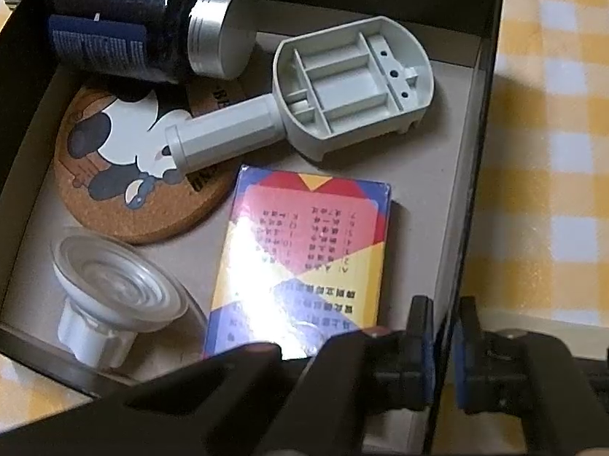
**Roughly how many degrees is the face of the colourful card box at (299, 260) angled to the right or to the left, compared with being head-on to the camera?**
Left by 9 deg

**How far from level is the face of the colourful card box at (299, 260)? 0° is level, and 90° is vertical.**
2 deg

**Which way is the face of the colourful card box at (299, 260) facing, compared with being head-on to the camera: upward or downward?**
Up

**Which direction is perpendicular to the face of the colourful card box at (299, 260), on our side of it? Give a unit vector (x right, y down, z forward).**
x=-0.14, y=-0.31, z=-0.94

